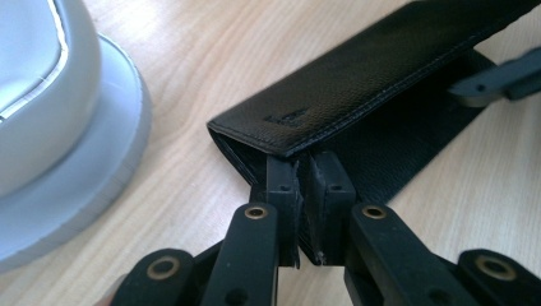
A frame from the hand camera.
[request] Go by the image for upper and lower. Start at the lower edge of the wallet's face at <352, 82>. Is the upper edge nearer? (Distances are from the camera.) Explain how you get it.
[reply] Normal (right, down, forward): x=-0.35, y=-0.76, z=-0.55
Result: no
